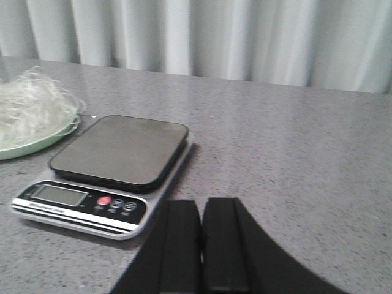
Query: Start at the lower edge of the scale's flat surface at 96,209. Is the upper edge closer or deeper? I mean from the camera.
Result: deeper
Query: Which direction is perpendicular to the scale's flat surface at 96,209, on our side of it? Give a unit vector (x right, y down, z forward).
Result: (-0.02, -0.79, -0.62)
